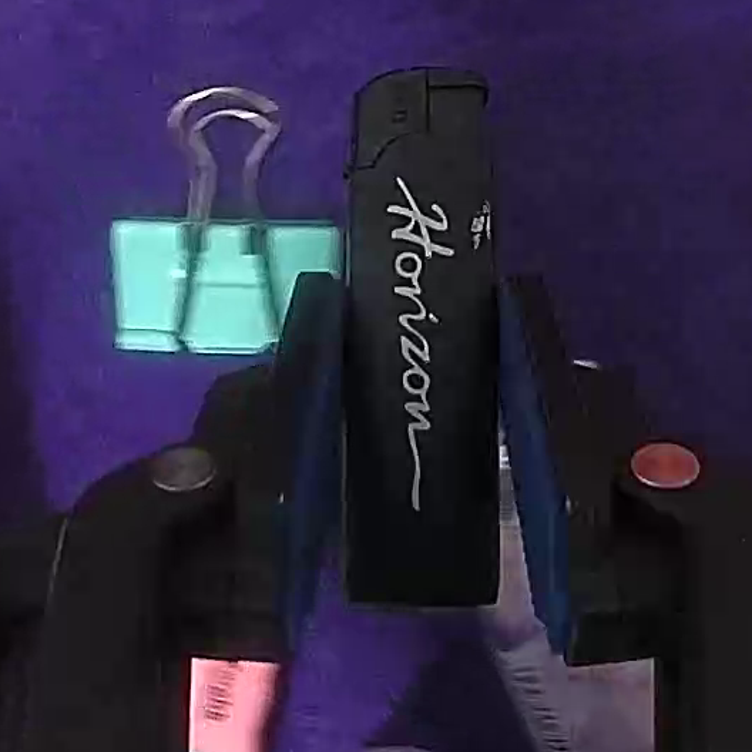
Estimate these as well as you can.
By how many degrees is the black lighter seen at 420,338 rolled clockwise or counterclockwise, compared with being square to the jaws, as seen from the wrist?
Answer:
0°
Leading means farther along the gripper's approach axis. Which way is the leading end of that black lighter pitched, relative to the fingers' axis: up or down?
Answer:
Up
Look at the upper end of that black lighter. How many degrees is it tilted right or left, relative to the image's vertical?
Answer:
0°
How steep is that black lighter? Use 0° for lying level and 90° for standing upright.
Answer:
5°
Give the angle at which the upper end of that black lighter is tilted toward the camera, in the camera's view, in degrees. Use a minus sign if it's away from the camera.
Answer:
-11
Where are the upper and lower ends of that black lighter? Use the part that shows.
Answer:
420,68 and 420,606
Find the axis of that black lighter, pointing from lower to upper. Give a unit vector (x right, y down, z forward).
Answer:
[0.02, -0.99, 0.13]
